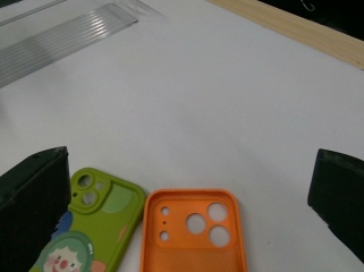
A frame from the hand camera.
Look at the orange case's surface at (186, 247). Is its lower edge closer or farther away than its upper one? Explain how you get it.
Normal (right, down, forward): (-0.02, -0.59, -0.81)
Result: closer
